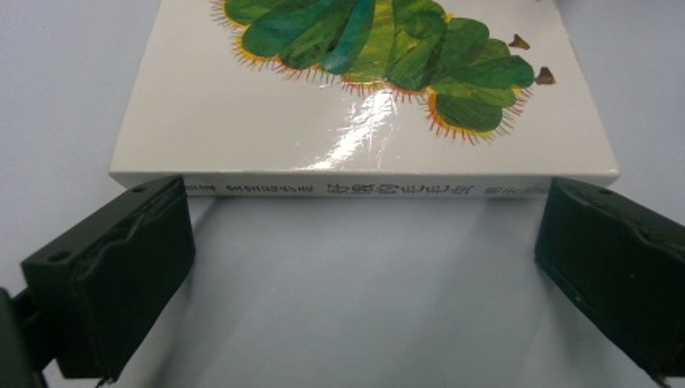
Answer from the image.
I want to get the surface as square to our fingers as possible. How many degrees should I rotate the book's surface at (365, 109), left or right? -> Turn it 1 deg left.
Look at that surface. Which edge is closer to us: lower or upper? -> Lower.
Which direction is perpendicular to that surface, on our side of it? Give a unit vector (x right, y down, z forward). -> x=0.01, y=-0.40, z=-0.92
